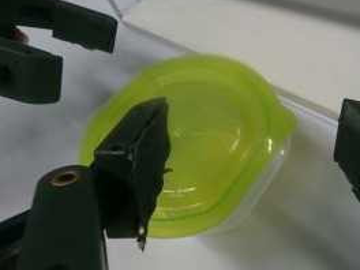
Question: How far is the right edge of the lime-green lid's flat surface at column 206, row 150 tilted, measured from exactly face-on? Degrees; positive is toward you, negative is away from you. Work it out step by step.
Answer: Normal (right, down, forward): x=-0.37, y=-0.53, z=-0.76
Result: 20

